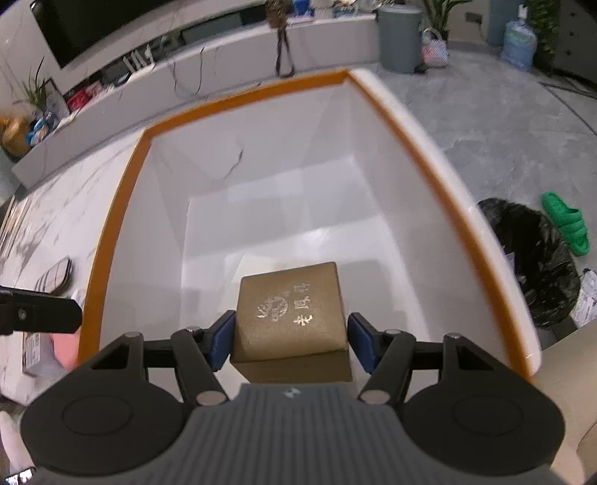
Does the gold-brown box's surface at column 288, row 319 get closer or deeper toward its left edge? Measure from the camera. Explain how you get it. Normal (right, down, forward): [-0.18, -0.64, -0.74]
Result: deeper
